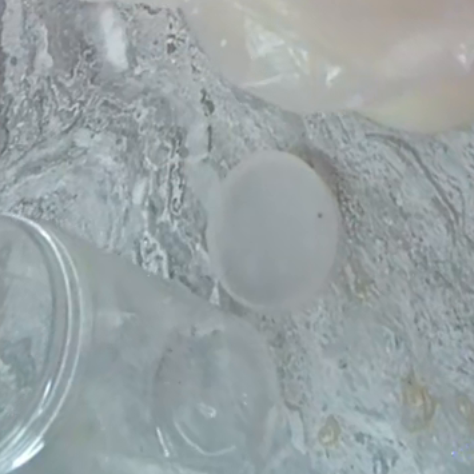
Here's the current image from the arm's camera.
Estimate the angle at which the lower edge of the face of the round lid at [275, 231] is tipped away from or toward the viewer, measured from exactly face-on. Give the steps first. Normal (right, down, forward): x=-0.35, y=-0.11, z=-0.93
Result: Toward by 7°
